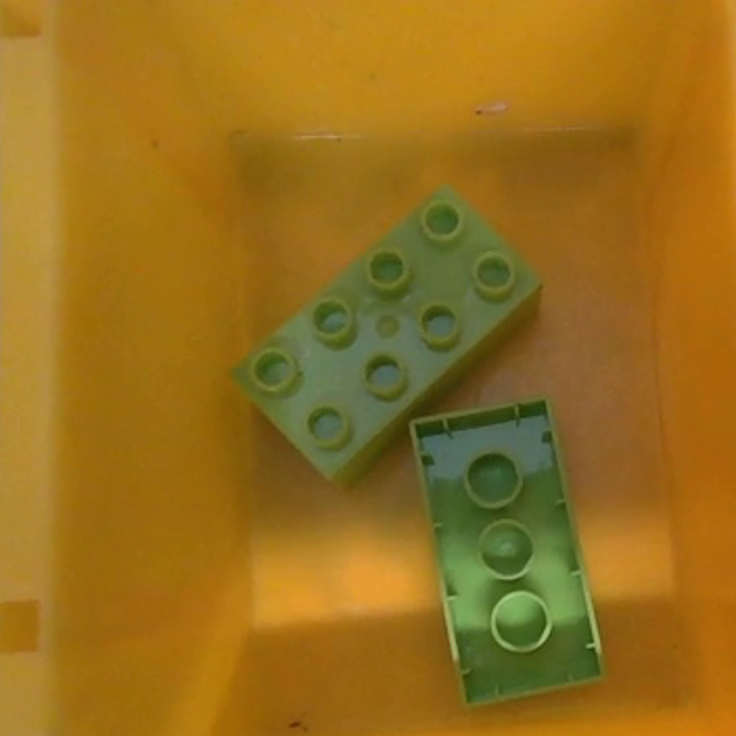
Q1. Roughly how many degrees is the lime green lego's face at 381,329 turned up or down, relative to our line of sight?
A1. up by 17 degrees

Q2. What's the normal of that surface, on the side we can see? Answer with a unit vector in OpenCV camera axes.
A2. x=-0.15, y=-0.25, z=-0.96

